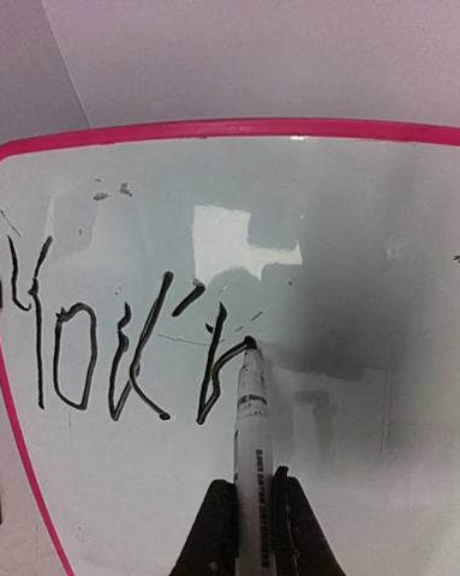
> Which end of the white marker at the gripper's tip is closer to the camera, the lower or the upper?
Lower.
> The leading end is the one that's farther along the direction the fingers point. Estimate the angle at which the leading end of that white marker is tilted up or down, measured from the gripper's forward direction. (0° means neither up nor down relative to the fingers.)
Down by 2°.
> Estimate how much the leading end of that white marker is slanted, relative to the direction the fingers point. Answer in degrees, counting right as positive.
0
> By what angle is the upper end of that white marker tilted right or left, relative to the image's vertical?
Left by 1°.
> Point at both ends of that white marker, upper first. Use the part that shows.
x=251, y=341 and x=254, y=575
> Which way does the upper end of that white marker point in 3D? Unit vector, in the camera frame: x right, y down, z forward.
[0.04, -0.41, 0.91]
